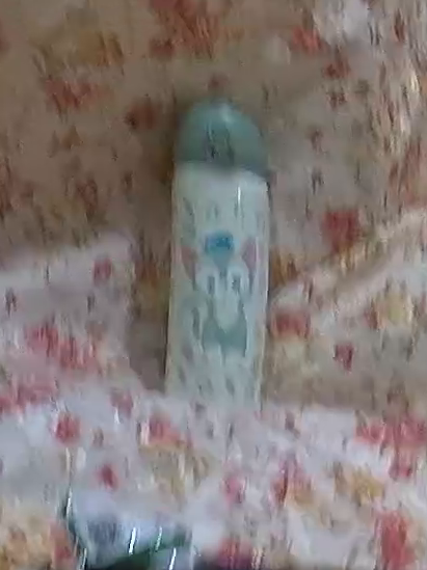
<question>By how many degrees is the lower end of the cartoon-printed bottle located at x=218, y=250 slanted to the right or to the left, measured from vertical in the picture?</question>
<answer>2 deg to the left</answer>
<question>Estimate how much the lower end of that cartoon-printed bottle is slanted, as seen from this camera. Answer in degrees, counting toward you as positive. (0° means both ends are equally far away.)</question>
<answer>7</answer>
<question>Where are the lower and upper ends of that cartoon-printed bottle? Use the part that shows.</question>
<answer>x=207, y=401 and x=216, y=100</answer>
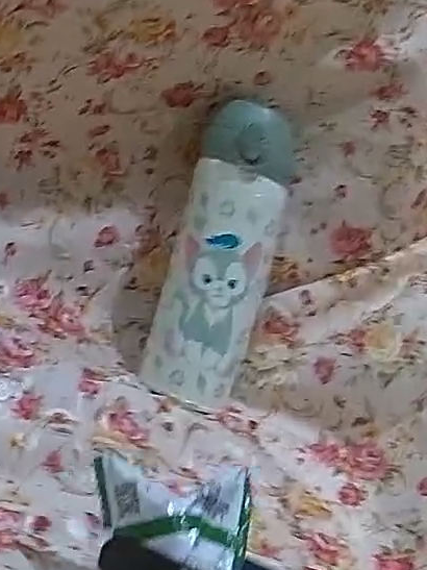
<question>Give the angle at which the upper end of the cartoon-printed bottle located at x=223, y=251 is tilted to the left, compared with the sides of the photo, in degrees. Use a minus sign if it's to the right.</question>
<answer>-15</answer>
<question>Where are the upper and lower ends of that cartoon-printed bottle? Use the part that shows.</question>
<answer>x=257, y=103 and x=178, y=398</answer>
